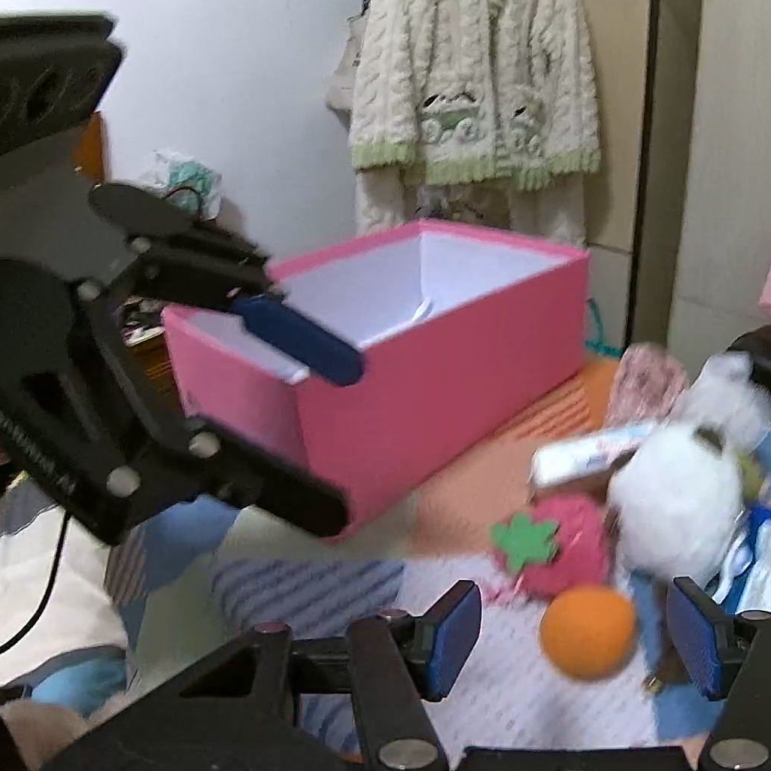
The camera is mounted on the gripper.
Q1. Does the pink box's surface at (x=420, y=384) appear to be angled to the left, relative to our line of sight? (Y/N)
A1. N

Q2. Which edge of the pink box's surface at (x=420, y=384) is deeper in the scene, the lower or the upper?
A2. the lower edge

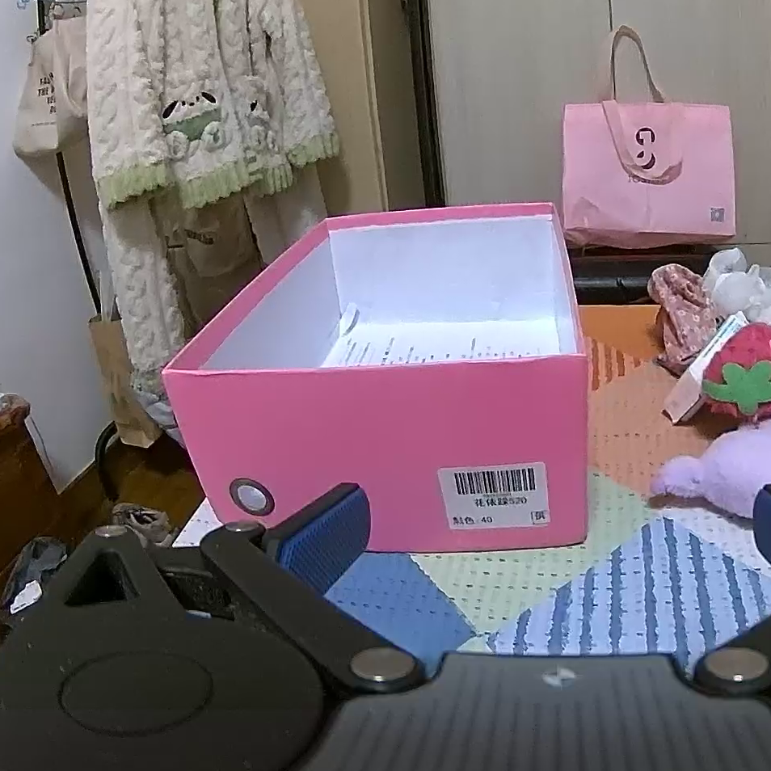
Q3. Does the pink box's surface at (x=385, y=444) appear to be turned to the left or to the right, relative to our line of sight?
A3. to the left

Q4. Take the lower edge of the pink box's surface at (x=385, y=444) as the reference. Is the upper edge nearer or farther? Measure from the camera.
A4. nearer

